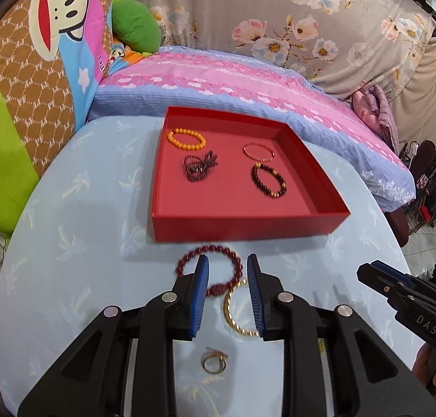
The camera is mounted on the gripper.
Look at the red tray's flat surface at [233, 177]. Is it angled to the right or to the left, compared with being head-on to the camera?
To the right.
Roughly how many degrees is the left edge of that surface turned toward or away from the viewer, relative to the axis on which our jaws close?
13° toward the viewer.
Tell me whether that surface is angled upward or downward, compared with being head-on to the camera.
Upward.
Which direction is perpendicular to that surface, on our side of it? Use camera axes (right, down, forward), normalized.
(0.20, -0.61, -0.76)
